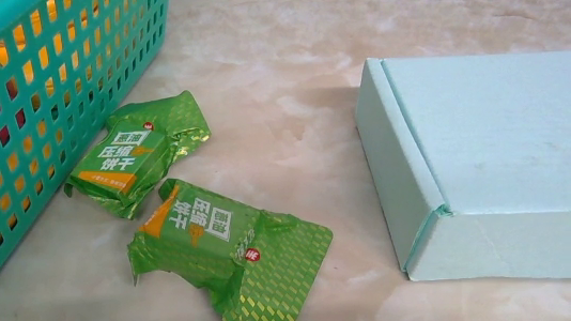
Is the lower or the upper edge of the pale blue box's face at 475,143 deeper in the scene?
The upper edge
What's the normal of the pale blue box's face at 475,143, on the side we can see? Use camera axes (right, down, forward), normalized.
[0.04, -0.73, -0.68]
